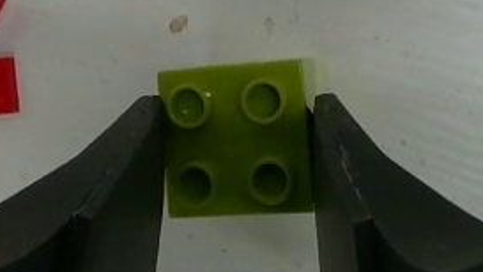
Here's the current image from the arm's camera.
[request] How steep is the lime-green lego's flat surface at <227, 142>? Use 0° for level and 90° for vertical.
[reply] 5 degrees.
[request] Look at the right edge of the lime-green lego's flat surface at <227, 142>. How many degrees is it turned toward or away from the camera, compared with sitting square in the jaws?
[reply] 6 degrees toward.
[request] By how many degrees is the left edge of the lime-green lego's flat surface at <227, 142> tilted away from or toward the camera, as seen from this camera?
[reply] 10 degrees away.
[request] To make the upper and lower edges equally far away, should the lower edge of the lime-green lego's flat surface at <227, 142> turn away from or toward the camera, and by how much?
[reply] Turn it 10 degrees toward the camera.
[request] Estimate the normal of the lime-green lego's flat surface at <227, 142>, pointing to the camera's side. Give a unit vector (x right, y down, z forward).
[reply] (-0.14, 0.16, -0.98)
